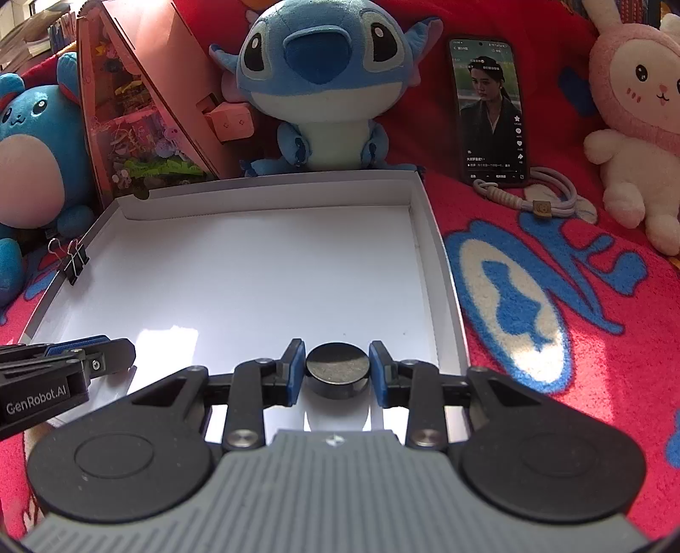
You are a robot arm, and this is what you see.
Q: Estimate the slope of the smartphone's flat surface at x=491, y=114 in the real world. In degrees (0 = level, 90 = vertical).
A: 60°
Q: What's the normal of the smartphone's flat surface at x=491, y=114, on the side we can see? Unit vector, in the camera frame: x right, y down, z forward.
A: (-0.15, 0.32, -0.94)
